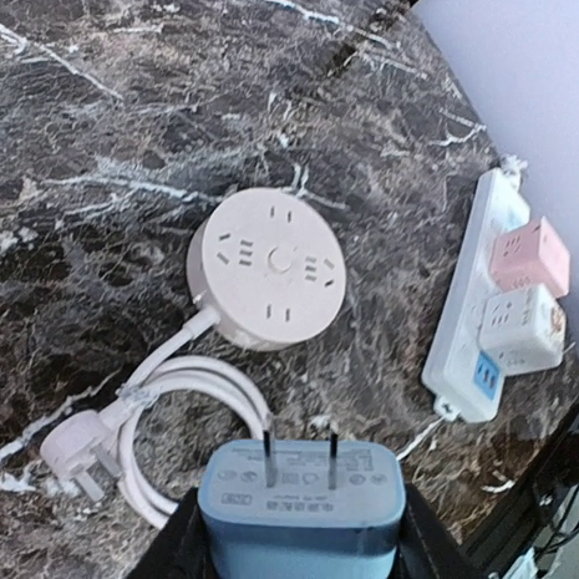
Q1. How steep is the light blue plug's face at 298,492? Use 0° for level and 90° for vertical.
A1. 56°

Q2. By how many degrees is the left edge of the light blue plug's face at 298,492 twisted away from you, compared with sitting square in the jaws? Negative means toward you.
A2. 0

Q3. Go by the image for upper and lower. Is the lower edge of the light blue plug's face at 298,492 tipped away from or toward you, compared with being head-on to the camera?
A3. toward me

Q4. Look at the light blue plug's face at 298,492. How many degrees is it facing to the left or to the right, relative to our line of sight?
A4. to the left by 1°

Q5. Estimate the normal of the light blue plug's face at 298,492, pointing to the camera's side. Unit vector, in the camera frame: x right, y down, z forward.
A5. (-0.03, -0.92, -0.38)

